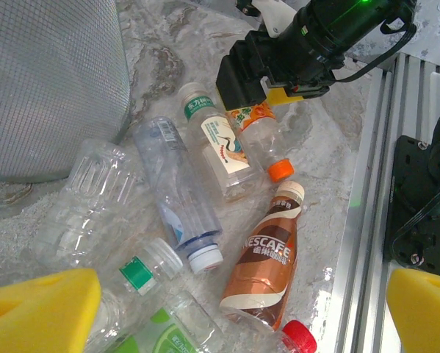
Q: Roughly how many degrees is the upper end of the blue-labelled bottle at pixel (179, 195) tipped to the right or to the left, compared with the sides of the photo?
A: 21 degrees to the left.
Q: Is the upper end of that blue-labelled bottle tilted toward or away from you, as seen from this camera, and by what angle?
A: 28 degrees away from me.
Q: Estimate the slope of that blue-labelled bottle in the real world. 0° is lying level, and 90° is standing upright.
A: 1 degree.
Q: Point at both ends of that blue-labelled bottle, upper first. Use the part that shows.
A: (151, 119) and (208, 270)
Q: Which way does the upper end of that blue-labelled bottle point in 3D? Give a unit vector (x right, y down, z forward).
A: (-0.38, -0.82, 0.44)
